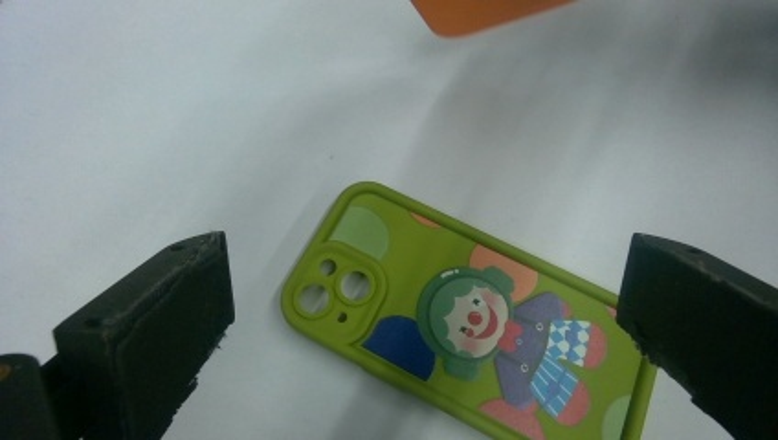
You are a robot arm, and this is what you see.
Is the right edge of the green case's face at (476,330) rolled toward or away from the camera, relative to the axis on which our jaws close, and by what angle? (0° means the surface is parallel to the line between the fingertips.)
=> 0°
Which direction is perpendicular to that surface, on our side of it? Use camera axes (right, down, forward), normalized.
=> x=0.00, y=-0.36, z=-0.93
